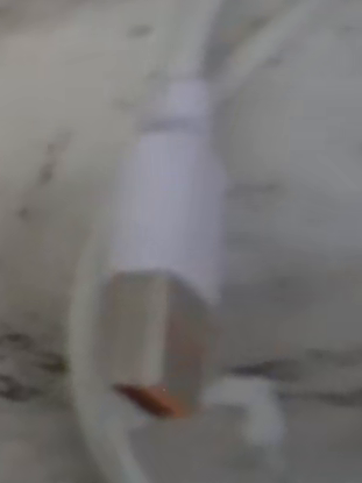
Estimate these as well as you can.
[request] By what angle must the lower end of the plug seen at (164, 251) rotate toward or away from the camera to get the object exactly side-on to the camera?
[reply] Turn it away from the camera by 26 degrees
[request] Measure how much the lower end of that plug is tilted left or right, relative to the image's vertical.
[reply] Left by 6 degrees
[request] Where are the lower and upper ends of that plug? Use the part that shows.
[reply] (146, 416) and (181, 79)
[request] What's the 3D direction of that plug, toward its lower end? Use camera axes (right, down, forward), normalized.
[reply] [-0.04, 0.90, -0.43]
